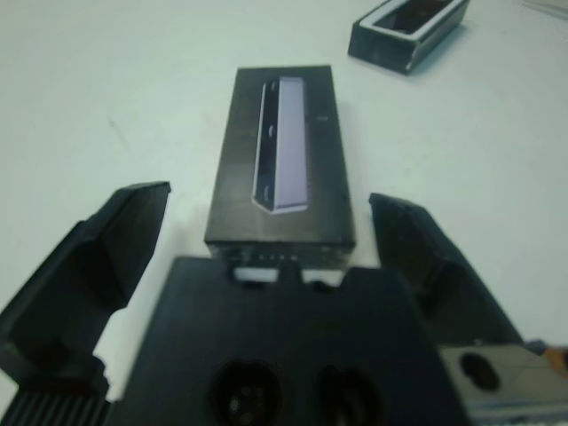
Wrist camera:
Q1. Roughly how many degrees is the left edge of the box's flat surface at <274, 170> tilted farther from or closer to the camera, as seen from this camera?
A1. 3 degrees farther from the camera.

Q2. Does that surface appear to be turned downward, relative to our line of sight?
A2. Nope.

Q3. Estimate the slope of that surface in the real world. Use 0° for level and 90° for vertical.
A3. 1 degree.

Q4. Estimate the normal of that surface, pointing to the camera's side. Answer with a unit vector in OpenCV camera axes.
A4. (-0.01, -0.52, -0.85)

